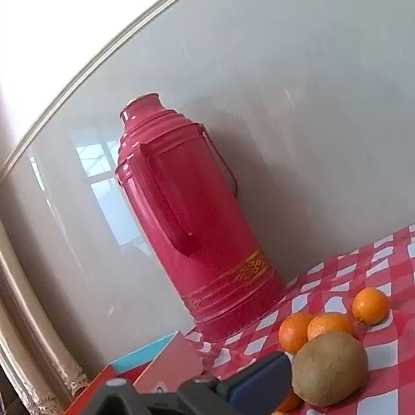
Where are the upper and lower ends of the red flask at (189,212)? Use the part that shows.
(142,95) and (248,325)
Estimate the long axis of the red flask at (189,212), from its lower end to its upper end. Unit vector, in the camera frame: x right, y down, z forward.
x=-0.45, y=-0.89, z=0.02
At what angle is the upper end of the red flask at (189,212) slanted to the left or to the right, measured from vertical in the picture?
left by 25 deg
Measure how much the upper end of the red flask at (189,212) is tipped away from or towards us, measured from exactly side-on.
away by 2 deg
